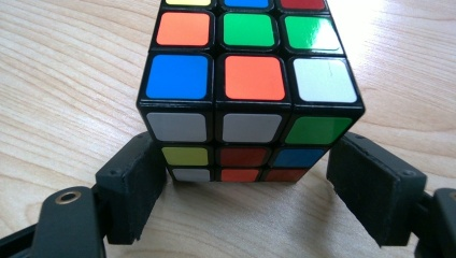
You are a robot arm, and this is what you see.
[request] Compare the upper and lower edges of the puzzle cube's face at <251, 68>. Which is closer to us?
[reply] the lower edge
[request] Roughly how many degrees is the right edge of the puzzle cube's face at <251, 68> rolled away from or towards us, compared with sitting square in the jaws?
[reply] 1 deg away from us
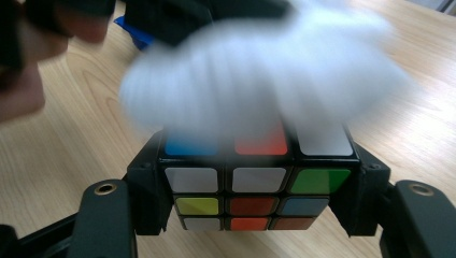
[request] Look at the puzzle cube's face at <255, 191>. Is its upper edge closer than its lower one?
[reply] yes
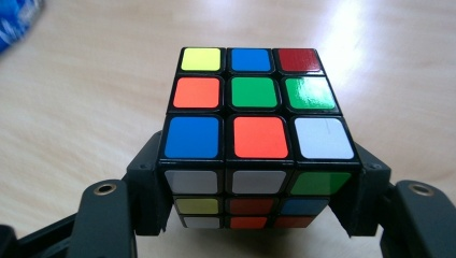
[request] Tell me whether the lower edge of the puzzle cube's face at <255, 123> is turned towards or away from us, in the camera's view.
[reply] towards us
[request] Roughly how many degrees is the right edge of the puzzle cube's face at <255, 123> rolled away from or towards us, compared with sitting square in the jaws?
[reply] 0 deg
